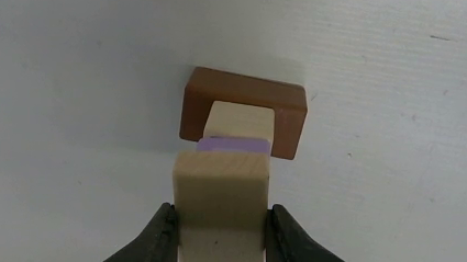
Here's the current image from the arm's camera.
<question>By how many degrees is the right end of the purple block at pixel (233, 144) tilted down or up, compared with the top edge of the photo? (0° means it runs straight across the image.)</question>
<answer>down by 2 degrees</answer>
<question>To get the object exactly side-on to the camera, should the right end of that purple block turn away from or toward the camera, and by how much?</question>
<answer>turn it away from the camera by 3 degrees</answer>
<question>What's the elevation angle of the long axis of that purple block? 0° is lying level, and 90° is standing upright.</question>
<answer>2 degrees</answer>
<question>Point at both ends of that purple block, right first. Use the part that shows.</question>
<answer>(269, 146) and (197, 143)</answer>
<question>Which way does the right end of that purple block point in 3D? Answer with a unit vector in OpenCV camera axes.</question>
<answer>[1.00, 0.03, -0.06]</answer>
